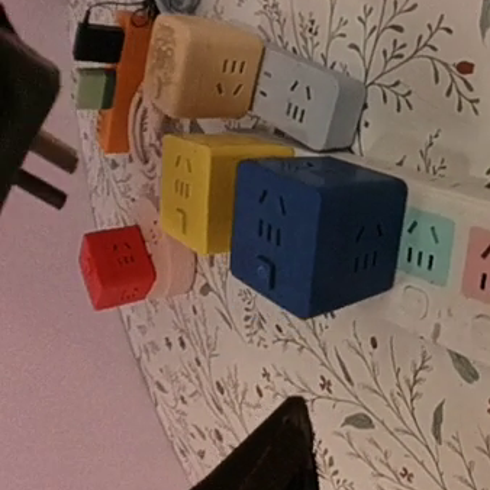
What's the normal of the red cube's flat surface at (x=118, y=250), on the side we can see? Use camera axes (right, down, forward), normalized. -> [0.41, -0.46, -0.79]
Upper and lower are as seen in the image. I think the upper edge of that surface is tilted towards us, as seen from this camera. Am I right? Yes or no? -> no
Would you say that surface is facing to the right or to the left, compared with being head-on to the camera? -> right
